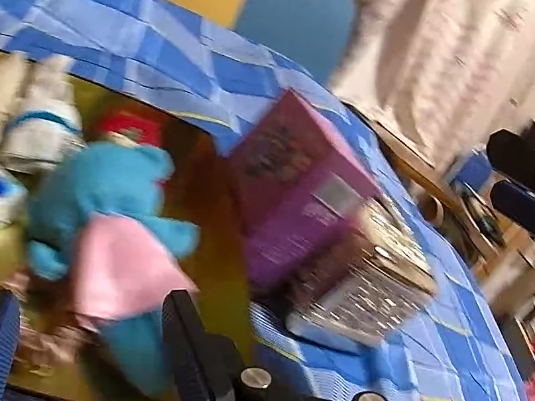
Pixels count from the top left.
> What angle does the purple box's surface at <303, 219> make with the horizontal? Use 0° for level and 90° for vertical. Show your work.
Normal (right, down, forward): x=0.22, y=0.59, z=-0.77
Up: x=0.56, y=-0.71, z=-0.43
Result: 88°
